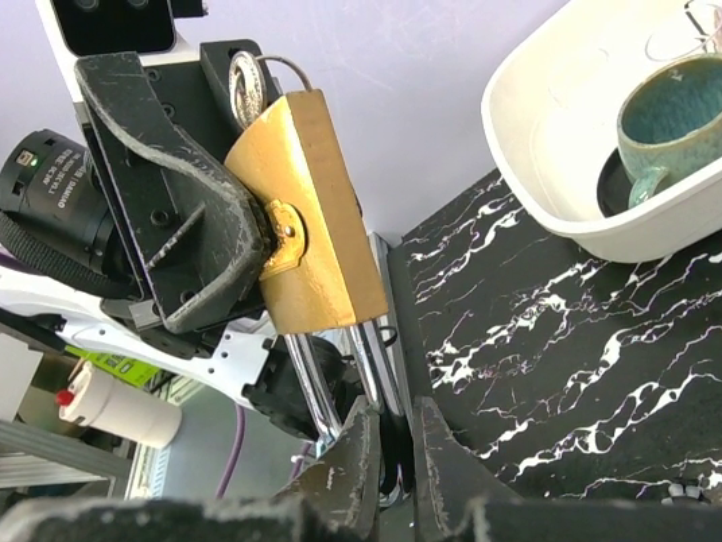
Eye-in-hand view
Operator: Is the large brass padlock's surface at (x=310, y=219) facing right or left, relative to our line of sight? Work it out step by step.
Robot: Normal (right, down, forward): (-0.82, 0.27, -0.50)
Result: left
